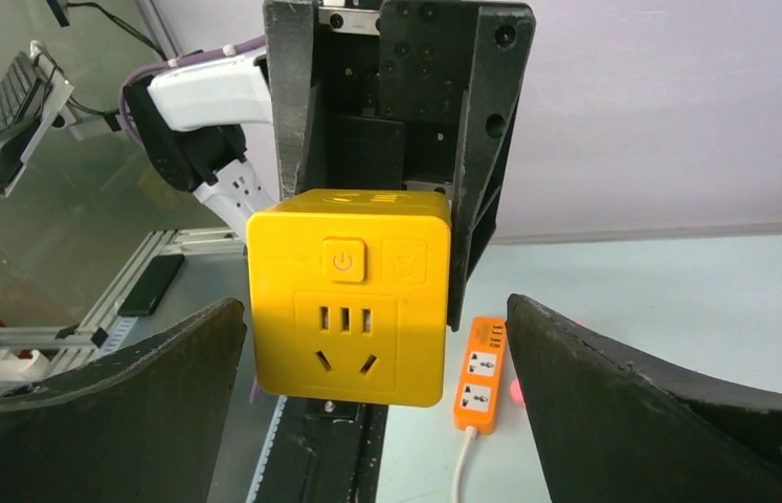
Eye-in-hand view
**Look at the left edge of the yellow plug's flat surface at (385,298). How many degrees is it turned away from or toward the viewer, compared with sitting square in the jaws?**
Away by 7 degrees.

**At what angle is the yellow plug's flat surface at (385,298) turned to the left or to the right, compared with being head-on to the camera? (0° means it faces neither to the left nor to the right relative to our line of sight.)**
Left by 6 degrees.

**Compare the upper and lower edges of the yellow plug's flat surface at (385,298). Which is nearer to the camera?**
Upper.

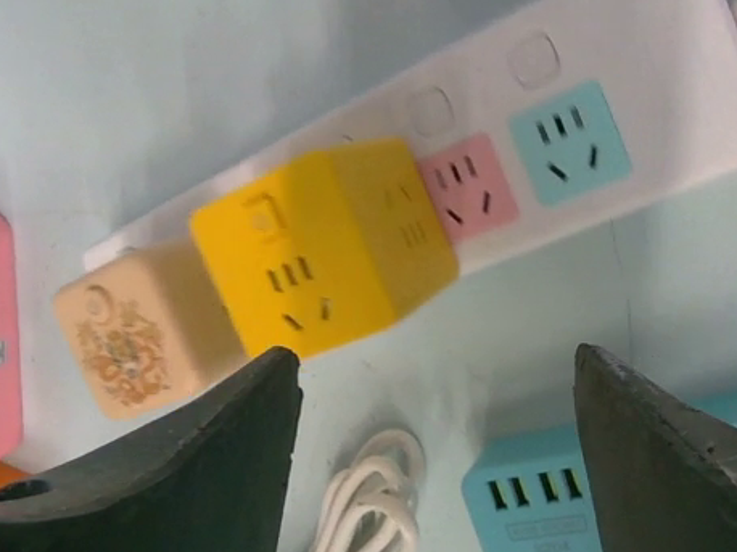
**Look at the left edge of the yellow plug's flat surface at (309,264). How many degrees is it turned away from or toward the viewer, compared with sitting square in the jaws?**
Away by 21 degrees.

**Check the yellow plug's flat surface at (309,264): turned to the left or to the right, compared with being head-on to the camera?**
Left.

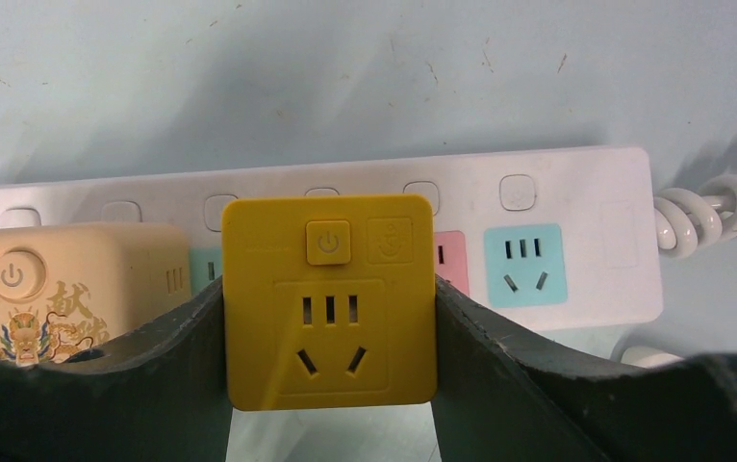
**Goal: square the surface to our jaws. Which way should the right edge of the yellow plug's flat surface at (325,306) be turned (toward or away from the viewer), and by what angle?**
Turn it toward the viewer by 1 degree.

